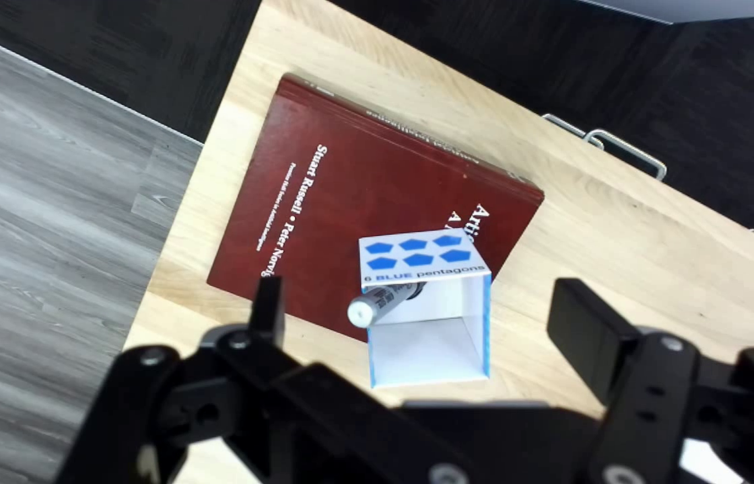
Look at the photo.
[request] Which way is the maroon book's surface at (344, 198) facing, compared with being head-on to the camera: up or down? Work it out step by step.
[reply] Normal (right, down, forward): x=0.06, y=0.37, z=-0.93
Result: Down
